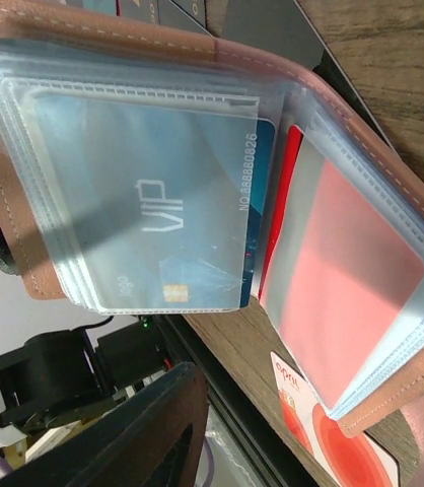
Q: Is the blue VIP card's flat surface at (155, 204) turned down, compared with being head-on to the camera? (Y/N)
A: Y
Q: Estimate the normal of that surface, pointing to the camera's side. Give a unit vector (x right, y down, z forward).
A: (-0.03, 0.69, -0.73)
